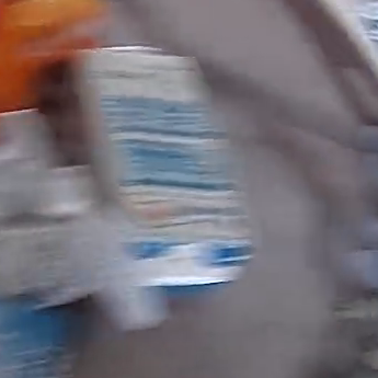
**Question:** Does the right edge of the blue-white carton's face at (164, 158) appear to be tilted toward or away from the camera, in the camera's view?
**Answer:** away from the camera

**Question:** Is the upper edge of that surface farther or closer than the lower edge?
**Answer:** farther

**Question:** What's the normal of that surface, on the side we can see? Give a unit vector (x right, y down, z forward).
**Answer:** x=0.35, y=-0.63, z=-0.70

